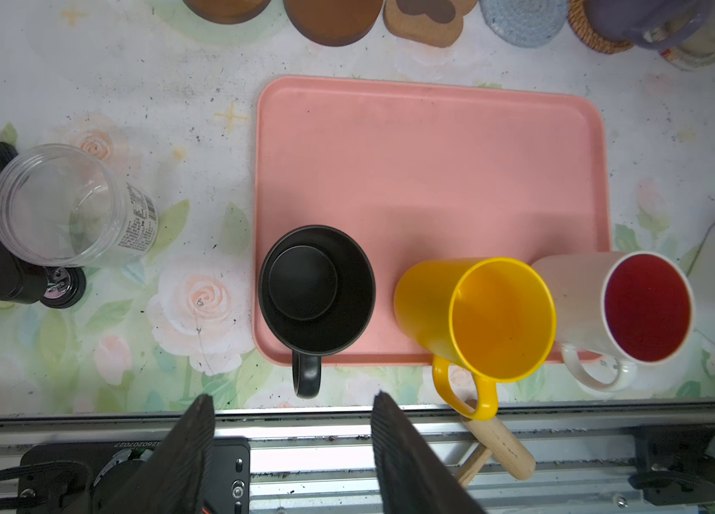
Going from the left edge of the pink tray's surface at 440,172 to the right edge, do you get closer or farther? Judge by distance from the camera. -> farther
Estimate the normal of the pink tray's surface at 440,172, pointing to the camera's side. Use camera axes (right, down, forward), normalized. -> [0.29, -0.07, -0.95]
